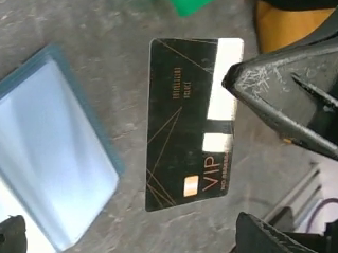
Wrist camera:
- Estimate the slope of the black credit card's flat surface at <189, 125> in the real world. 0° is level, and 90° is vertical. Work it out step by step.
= Normal (right, down, forward): [0.48, 0.23, -0.84]
Up: [0.84, -0.10, -0.54]
Result: 33 degrees
